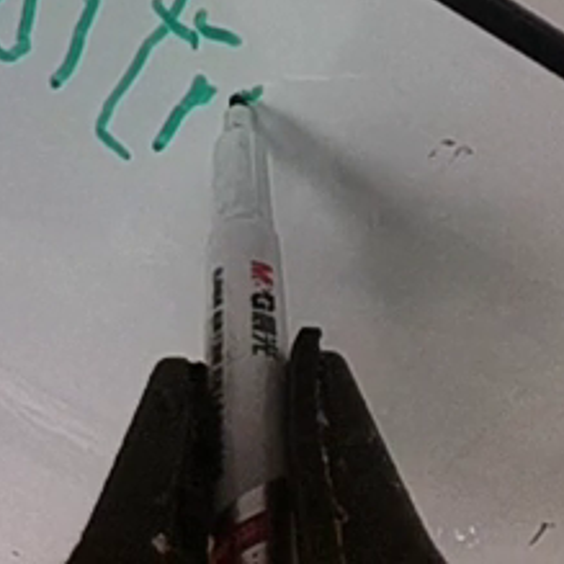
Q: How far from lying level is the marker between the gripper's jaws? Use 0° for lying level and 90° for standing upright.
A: 29°
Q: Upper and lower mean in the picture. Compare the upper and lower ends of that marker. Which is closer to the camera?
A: Lower
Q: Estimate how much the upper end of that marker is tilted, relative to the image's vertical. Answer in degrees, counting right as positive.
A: -2
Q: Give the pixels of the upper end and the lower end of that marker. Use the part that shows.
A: (241,96) and (253,563)
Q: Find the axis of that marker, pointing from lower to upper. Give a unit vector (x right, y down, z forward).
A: x=-0.05, y=-0.63, z=0.78
